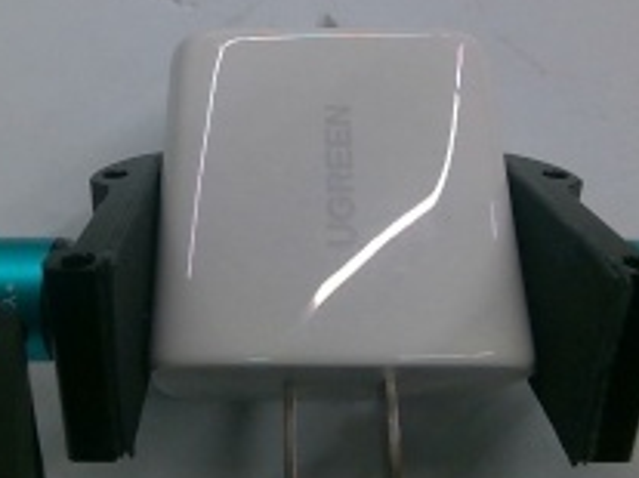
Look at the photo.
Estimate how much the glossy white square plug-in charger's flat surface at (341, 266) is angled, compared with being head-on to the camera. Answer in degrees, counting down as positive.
-13

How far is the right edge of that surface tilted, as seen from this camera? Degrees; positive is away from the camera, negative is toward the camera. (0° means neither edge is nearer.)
6

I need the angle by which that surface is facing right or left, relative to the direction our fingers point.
0 degrees

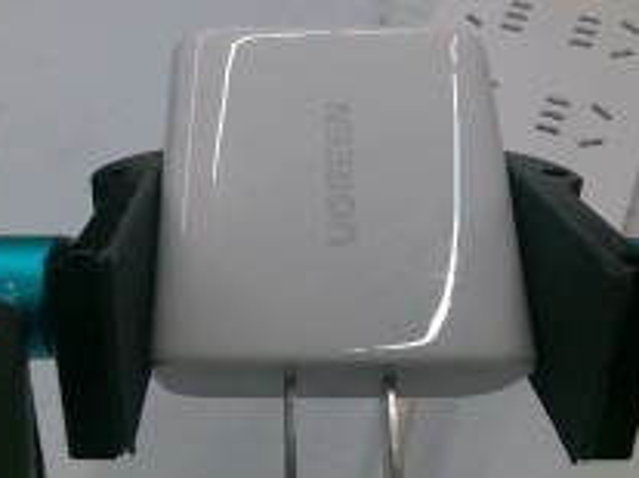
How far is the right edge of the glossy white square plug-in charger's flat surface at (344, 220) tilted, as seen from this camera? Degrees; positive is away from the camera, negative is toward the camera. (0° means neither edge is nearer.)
3

